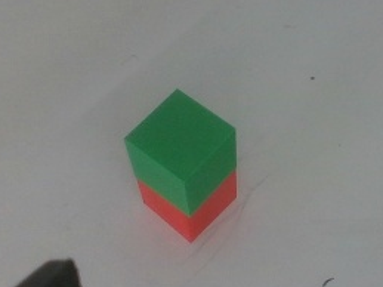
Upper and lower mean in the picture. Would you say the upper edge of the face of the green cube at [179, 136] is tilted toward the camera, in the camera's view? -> No
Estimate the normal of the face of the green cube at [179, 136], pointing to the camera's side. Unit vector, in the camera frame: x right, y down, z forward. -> [-0.06, -0.42, -0.91]
